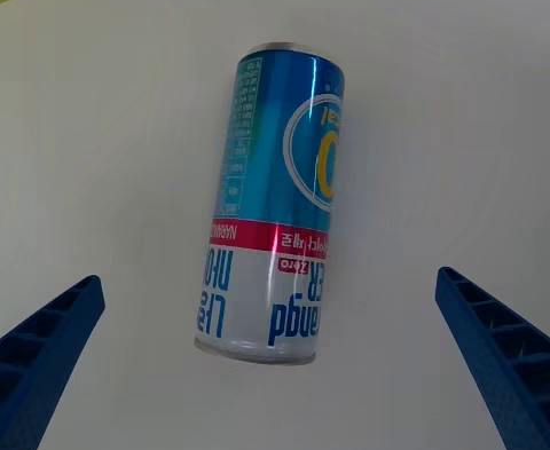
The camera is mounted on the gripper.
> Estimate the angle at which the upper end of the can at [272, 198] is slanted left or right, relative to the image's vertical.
Right by 5 deg.
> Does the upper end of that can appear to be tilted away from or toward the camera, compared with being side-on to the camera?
Away from the camera.
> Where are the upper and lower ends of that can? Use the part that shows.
[285, 43] and [259, 362]
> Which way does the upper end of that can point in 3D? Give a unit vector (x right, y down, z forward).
(0.08, -0.99, 0.07)
